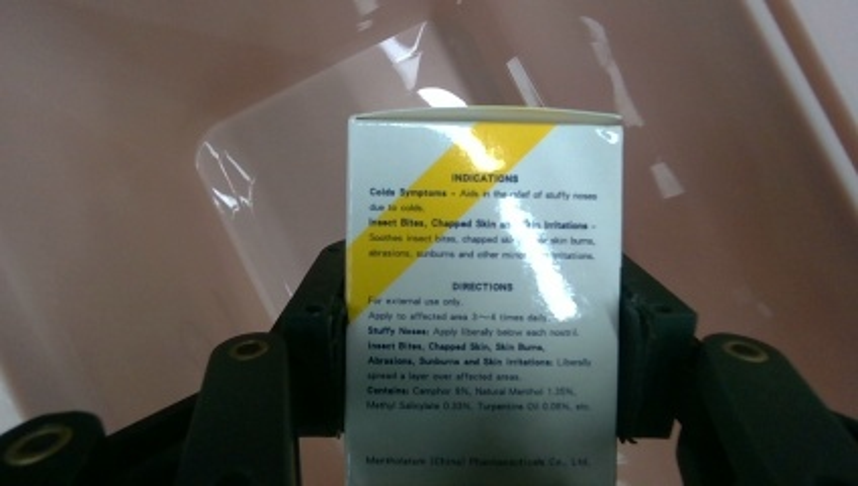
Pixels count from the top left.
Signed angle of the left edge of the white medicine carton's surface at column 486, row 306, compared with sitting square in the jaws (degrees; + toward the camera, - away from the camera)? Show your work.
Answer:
Normal (right, down, forward): (0.00, 0.00, -1.00)
Line between the fingertips: (1.00, 0.01, 0.01)
Result: 0
